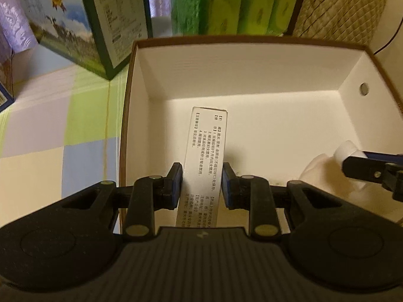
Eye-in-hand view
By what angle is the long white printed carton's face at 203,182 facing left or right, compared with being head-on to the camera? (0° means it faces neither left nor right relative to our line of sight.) 5 deg right
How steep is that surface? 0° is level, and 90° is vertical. 12 deg
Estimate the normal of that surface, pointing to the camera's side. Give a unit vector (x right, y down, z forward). [0.08, -0.19, -0.98]
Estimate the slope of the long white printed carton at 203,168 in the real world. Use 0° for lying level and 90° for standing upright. 11 deg
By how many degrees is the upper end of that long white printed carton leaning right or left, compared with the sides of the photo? 7 deg right
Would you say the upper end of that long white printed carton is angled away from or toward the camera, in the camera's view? Away
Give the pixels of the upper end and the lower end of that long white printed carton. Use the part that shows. 210,107 and 195,229
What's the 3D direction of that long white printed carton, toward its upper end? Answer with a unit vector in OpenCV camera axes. [0.12, -0.97, 0.21]
